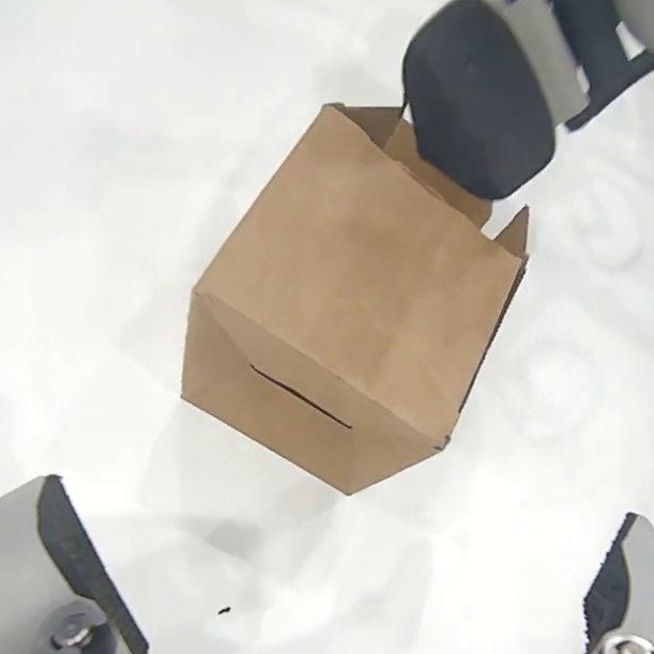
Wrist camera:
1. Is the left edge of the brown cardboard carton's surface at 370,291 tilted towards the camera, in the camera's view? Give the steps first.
Normal (right, down, forward): [0.33, -0.43, -0.84]
Result: Yes.
